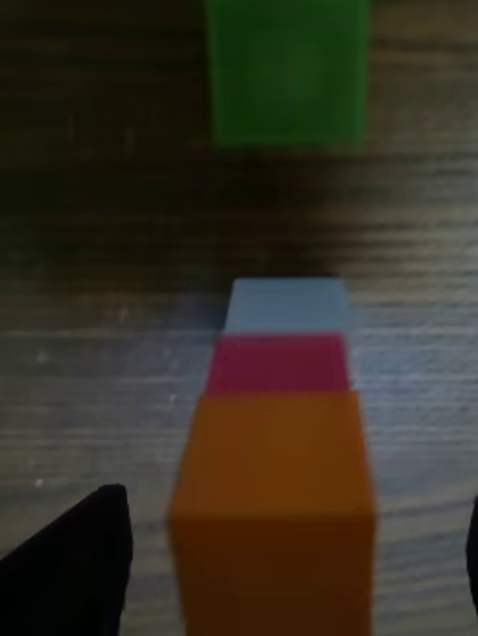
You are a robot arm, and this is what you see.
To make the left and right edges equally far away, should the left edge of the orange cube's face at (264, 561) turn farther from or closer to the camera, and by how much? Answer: Turn it closer to the camera by 2 deg.
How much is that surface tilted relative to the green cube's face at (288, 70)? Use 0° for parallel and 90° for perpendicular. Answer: 4 deg.
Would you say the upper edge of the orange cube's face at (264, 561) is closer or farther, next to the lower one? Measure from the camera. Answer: Closer.
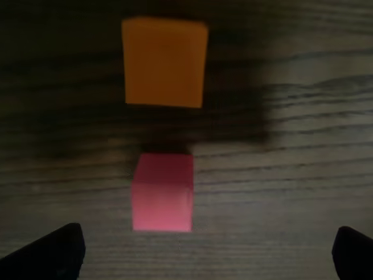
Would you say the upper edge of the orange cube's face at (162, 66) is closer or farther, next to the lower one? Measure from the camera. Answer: Closer.
